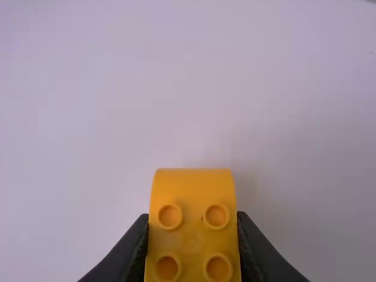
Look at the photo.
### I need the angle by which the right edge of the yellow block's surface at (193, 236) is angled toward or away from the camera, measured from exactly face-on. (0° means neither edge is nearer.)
1 degree toward

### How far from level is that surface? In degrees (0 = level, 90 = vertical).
13 degrees

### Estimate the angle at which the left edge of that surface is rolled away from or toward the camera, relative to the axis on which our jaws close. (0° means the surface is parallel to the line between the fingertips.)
1 degree away

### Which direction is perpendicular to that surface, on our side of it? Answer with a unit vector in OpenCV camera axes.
[-0.04, -0.37, -0.93]

